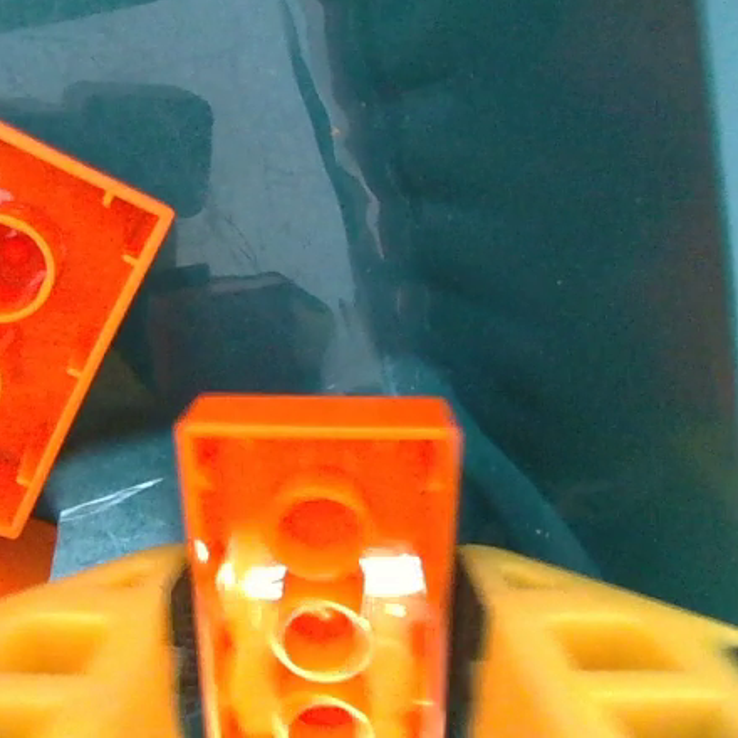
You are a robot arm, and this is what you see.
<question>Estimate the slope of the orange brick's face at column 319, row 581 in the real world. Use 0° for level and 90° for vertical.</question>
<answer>16°</answer>
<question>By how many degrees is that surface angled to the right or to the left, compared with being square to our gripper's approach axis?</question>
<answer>0°</answer>
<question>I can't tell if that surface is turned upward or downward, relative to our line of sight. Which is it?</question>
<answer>downward</answer>
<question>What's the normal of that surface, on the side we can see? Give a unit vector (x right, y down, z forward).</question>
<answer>x=0.07, y=0.29, z=-0.95</answer>
